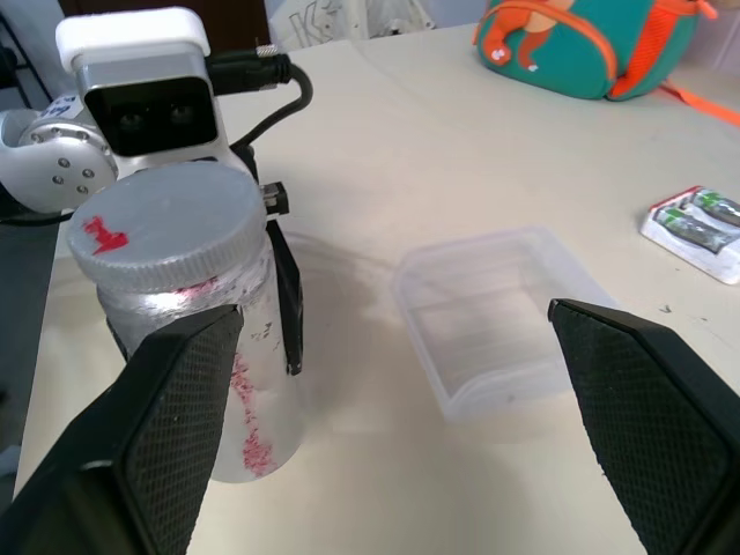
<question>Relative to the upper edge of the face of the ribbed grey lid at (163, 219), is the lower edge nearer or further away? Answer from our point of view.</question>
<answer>Nearer.</answer>
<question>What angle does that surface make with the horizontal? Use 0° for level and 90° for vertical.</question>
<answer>2 degrees.</answer>
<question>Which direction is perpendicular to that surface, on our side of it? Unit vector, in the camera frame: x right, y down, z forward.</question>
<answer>[-0.03, -0.70, -0.71]</answer>
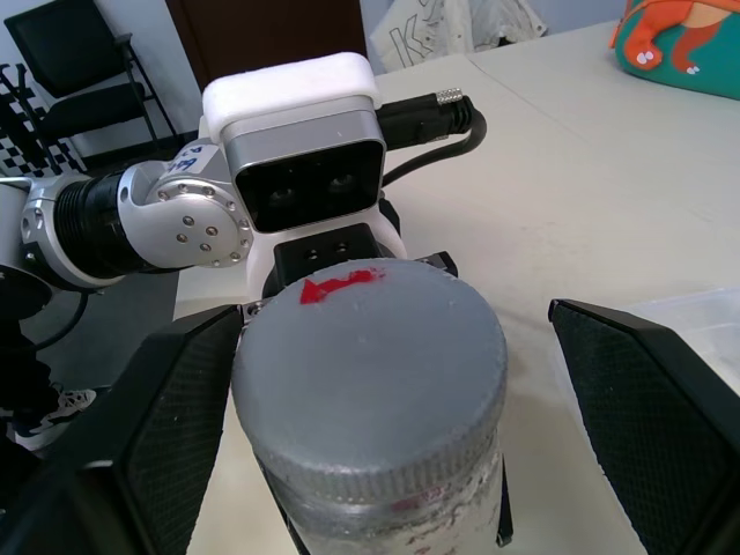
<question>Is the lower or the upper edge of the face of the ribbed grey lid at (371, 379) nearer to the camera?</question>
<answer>The lower edge.</answer>
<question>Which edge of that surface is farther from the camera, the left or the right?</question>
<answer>The left edge.</answer>
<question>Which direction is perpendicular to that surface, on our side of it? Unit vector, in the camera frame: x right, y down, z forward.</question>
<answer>[-0.13, -0.72, -0.68]</answer>
